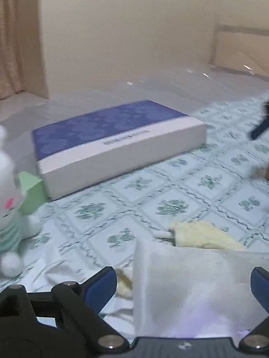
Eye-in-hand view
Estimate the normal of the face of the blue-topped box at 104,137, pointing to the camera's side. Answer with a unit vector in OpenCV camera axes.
(-0.10, -0.83, -0.55)
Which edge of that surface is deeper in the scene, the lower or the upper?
The upper edge.
